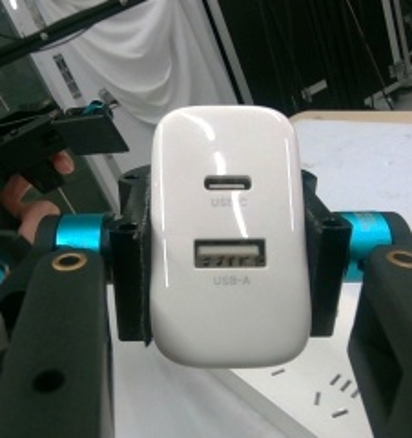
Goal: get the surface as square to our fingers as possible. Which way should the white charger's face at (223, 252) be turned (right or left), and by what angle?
Turn it right by 5°
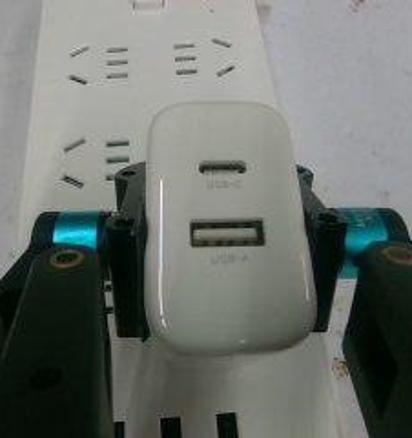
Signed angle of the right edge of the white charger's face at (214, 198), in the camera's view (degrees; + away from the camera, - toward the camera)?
5
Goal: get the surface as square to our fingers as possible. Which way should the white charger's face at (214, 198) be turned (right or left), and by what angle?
Turn it right by 1°
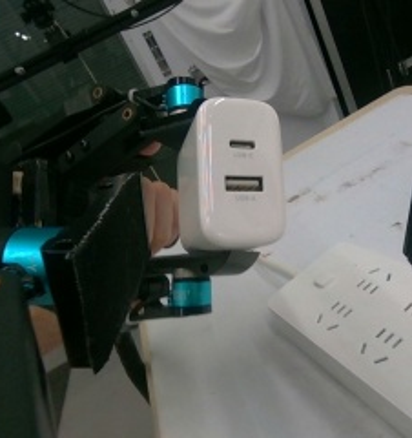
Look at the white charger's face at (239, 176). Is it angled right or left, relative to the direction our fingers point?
Right
